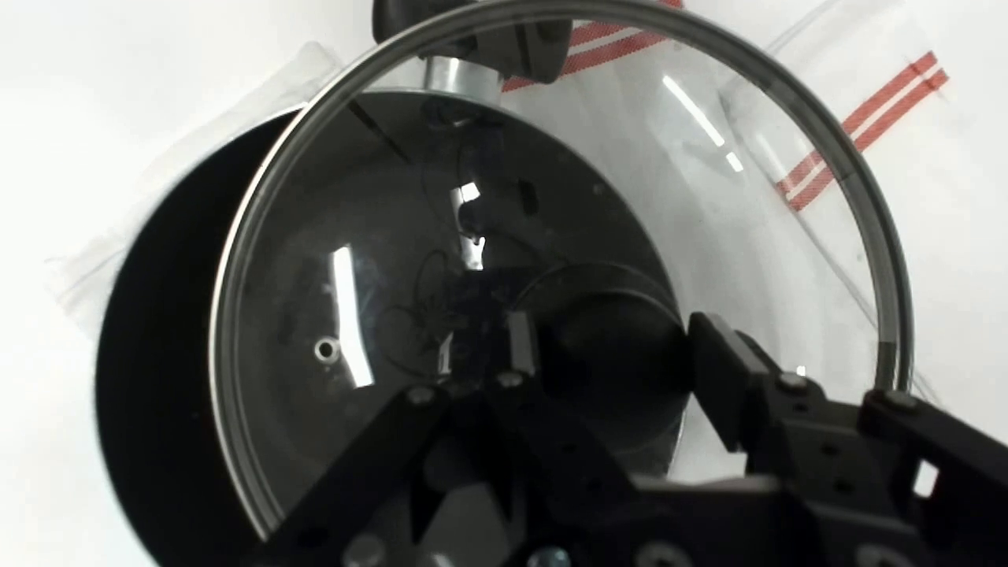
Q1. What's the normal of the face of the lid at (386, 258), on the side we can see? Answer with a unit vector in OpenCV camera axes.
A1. (0.10, 0.00, -1.00)

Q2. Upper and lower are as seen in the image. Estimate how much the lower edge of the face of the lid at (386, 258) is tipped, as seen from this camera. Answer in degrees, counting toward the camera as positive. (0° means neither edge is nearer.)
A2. 3

